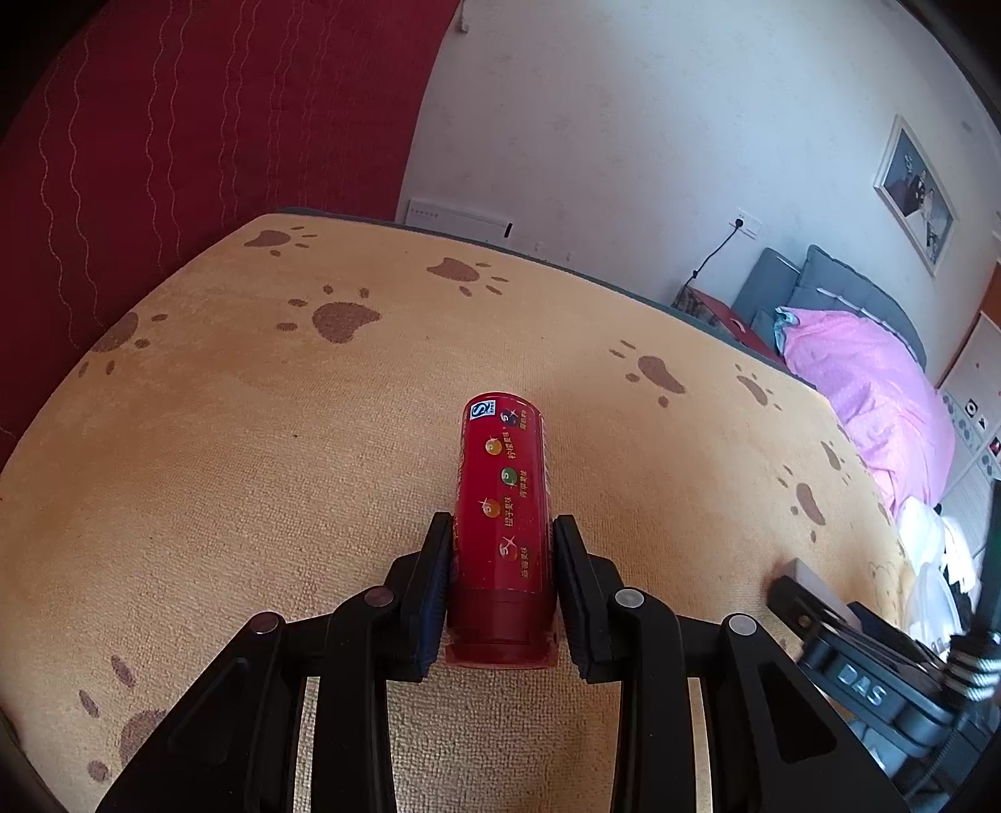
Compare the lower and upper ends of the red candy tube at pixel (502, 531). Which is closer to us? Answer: Lower
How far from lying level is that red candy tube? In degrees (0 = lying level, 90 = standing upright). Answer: 5°
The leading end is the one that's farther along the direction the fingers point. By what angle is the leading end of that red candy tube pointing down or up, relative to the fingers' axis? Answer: Up by 36°
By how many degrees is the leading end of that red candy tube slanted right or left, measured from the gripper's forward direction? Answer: Right by 1°
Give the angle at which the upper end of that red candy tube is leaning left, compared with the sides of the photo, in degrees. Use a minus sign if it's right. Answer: -1
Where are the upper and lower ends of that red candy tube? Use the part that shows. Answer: (503, 391) and (500, 670)
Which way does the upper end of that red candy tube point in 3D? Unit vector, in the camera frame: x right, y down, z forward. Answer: x=0.01, y=-0.75, z=0.66
